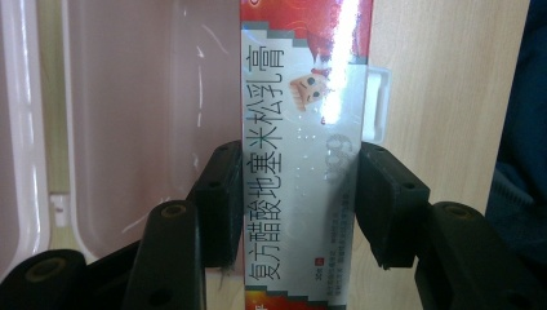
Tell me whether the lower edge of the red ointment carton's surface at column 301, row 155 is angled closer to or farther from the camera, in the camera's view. Farther from the camera.
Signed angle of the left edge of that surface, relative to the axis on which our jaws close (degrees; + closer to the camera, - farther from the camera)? 1
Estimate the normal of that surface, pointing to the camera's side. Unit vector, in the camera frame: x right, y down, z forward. [0.01, 0.18, -0.98]
